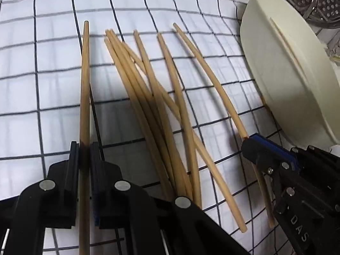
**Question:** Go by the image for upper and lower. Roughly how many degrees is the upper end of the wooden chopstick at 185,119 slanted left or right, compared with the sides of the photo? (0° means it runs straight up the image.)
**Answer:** left by 12°

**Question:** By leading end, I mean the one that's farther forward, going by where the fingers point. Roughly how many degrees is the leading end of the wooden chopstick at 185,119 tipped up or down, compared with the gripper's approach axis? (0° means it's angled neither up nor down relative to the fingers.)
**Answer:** up by 48°

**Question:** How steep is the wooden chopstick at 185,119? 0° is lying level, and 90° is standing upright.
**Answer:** 0°

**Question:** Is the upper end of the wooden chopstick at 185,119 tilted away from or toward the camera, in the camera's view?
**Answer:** away

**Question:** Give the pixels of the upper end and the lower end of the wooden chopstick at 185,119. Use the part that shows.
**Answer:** 159,32 and 197,208

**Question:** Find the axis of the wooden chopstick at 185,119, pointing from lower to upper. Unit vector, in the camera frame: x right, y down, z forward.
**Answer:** (-0.19, -0.95, 0.26)

